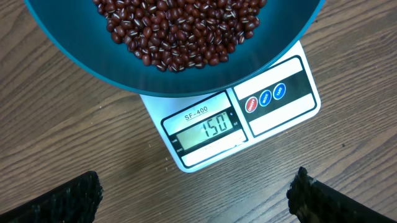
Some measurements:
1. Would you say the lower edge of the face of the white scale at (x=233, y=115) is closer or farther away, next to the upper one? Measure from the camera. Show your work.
Normal (right, down, forward): x=0.03, y=0.19, z=-0.98
Result: farther away
